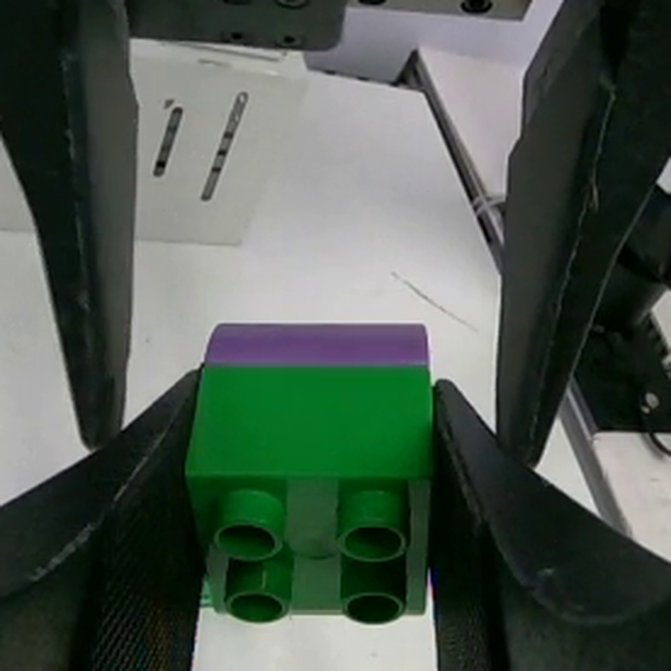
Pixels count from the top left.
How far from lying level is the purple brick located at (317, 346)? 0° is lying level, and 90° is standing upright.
21°
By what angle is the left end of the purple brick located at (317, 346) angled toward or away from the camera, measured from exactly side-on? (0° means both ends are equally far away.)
2° away from the camera
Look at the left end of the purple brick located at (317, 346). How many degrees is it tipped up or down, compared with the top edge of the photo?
0°
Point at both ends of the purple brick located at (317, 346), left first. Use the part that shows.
(205, 346) and (428, 345)
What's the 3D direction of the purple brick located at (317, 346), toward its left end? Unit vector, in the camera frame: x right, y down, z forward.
x=-1.00, y=0.00, z=0.01
